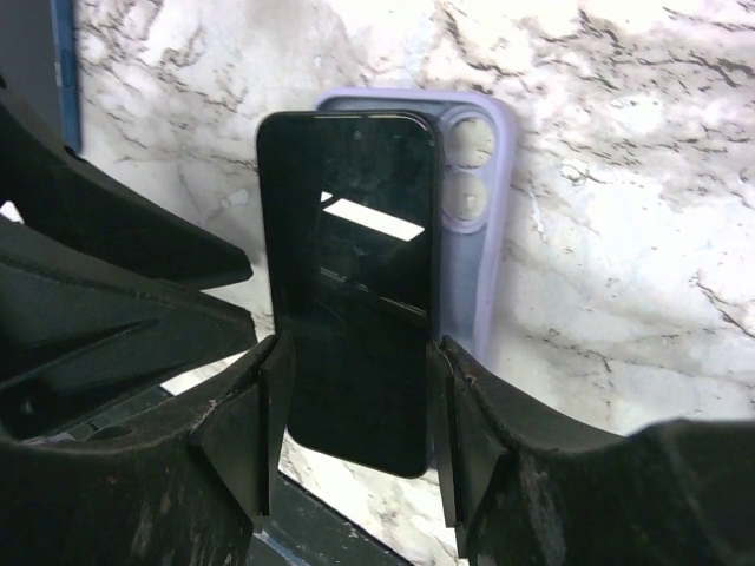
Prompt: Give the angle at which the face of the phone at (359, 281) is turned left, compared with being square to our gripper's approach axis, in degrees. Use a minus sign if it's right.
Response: 28

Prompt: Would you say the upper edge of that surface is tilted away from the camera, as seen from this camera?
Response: no

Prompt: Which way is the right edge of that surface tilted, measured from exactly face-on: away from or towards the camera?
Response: towards the camera

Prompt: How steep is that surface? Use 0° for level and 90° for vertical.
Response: 2 degrees

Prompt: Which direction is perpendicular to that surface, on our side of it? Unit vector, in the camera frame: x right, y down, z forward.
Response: x=-0.44, y=0.33, z=-0.84

